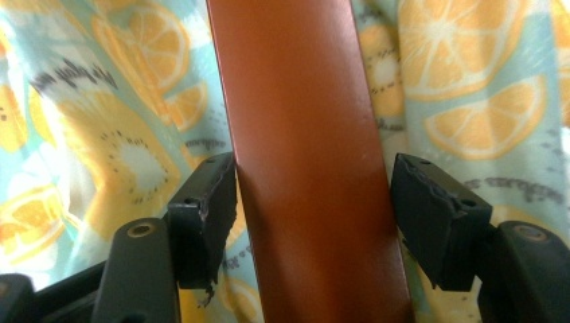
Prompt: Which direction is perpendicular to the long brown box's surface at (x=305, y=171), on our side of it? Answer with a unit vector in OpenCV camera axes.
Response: (-0.01, -0.01, -1.00)

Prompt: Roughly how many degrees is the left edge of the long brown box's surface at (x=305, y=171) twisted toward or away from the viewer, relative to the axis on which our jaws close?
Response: Away by 1°.

